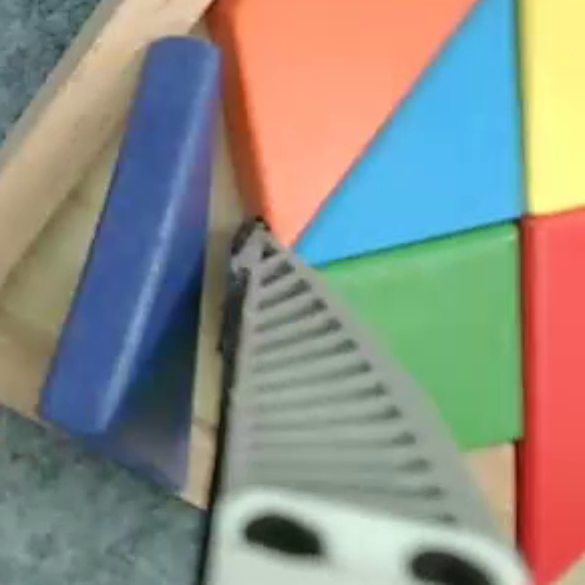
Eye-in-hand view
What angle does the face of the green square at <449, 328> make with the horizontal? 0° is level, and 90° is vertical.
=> 2 degrees.
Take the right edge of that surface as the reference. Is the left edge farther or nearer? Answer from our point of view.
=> Nearer.
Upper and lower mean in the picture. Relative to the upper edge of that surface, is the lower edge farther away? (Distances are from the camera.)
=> Yep.
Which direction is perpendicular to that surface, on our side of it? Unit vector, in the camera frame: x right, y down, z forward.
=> [0.36, 0.46, -0.81]
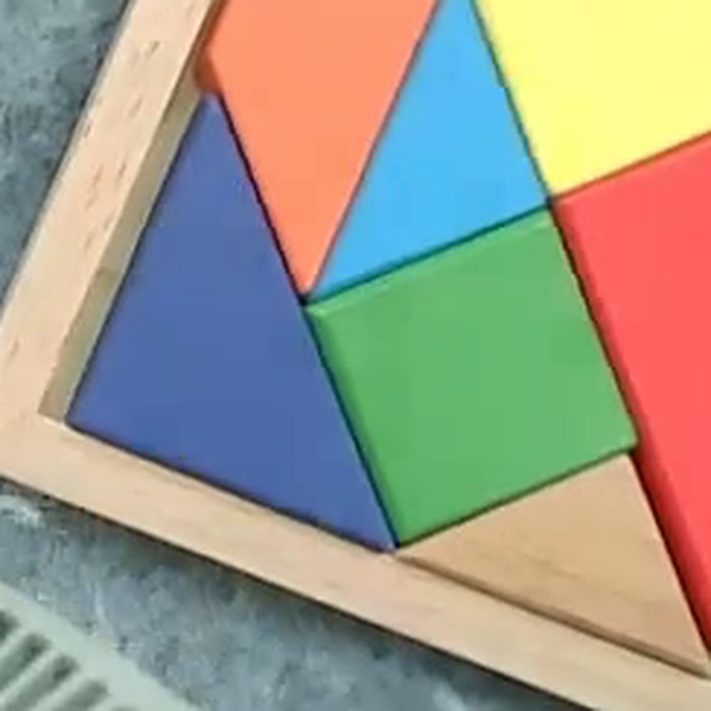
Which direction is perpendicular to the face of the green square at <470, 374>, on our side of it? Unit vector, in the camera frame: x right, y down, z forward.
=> [0.34, 0.07, -0.94]
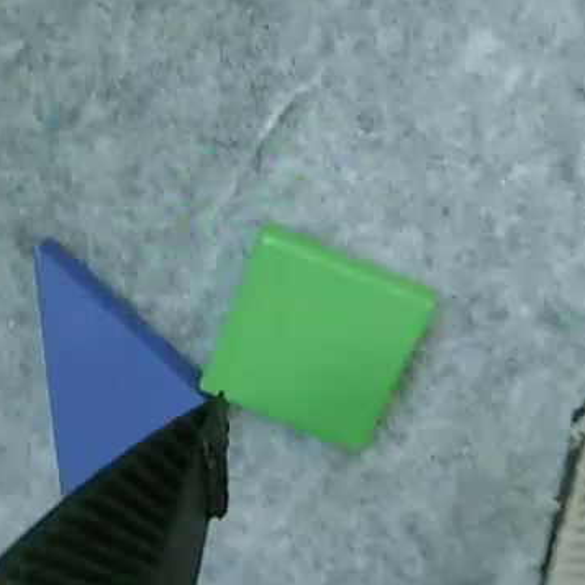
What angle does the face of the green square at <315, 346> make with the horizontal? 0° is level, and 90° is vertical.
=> 2 degrees.
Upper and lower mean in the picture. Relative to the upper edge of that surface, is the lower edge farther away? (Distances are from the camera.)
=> Yep.
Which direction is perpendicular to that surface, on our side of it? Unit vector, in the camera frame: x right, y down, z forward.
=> [-0.08, 0.31, -0.95]
